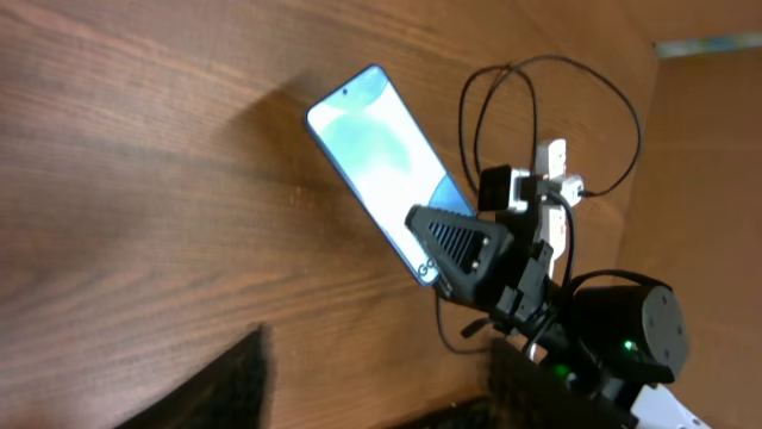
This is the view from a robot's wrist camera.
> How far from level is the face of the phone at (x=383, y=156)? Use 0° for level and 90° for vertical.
16 deg
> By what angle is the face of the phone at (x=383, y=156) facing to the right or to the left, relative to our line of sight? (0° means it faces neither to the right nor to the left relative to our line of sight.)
right by 27 deg
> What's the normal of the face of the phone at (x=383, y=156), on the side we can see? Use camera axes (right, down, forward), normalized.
[0.45, 0.02, -0.89]
